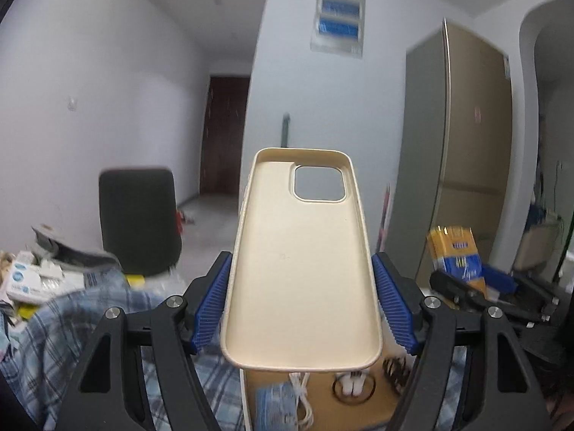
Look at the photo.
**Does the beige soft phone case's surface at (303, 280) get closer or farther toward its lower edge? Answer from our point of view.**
Closer.

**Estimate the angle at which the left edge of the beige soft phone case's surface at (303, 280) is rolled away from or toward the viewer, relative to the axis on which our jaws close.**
Toward by 1°.

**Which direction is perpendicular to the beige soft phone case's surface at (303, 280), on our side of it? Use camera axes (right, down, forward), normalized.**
[-0.02, -0.61, -0.79]

